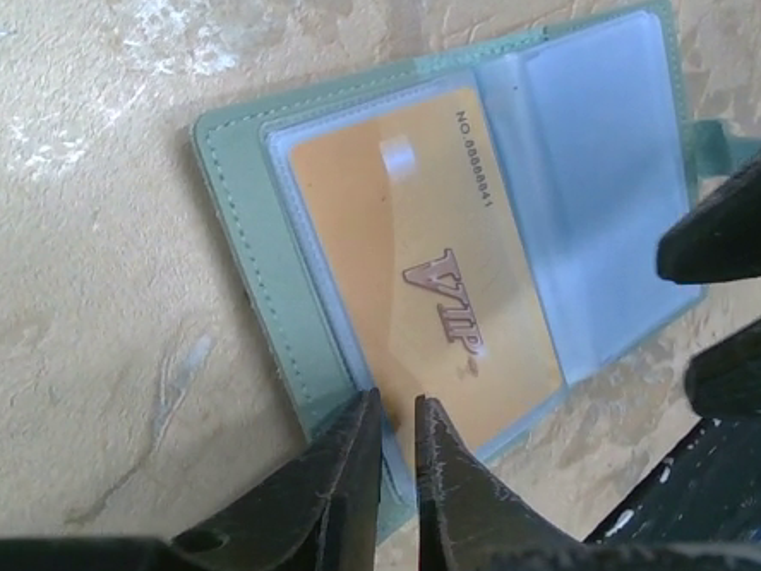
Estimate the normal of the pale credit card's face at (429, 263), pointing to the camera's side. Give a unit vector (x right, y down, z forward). [0.50, 0.02, -0.87]
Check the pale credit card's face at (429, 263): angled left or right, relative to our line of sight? right
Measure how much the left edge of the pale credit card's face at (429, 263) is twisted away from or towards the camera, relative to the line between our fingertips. 33° towards
